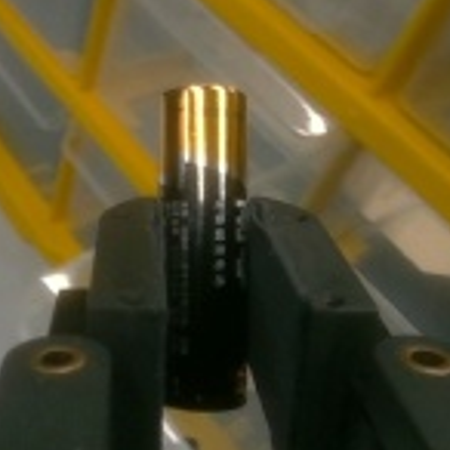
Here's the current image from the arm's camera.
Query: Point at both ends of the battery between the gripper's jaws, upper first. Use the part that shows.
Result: column 203, row 84 and column 210, row 409
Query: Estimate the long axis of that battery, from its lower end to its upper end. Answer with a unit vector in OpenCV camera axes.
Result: x=-0.02, y=-1.00, z=0.05
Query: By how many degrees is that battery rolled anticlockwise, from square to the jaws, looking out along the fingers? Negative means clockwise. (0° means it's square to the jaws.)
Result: 1
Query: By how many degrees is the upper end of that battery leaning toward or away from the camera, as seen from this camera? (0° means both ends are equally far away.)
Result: away by 1°
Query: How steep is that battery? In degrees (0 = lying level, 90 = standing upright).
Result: 35°
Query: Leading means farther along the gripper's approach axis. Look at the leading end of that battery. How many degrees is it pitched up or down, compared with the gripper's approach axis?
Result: up by 68°
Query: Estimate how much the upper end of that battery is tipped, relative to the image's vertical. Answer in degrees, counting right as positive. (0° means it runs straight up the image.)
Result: -1
